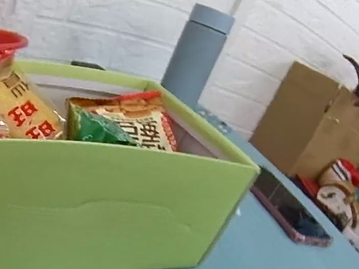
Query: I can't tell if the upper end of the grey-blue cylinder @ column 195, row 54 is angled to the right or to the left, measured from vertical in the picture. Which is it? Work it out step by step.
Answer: Ends: upper column 216, row 9; lower column 175, row 100
Result: Right.
